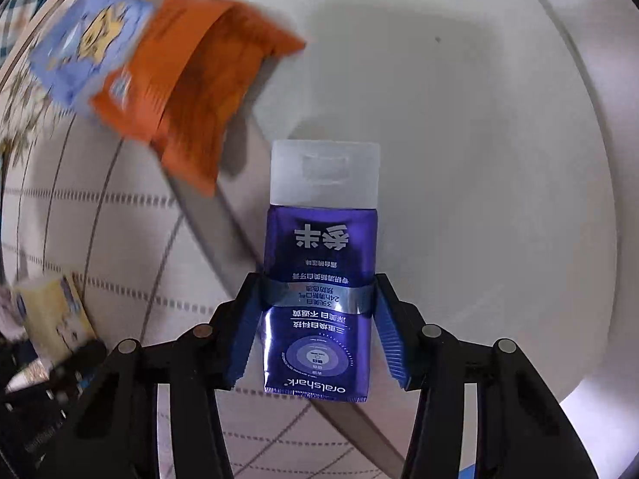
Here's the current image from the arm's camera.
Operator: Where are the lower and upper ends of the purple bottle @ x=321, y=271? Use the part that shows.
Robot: x=315, y=400 and x=325, y=140
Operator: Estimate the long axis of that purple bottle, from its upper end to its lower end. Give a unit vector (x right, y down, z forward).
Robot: x=-0.04, y=1.00, z=0.07
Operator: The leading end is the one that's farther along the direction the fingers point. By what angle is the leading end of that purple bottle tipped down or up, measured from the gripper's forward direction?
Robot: 73° up
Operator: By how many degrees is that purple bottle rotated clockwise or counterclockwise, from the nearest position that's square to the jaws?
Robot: 2° clockwise
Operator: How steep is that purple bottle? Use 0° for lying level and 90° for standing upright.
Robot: 8°
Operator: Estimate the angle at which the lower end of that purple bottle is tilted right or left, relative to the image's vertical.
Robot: 2° left
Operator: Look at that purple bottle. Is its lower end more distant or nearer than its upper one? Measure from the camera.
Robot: More distant
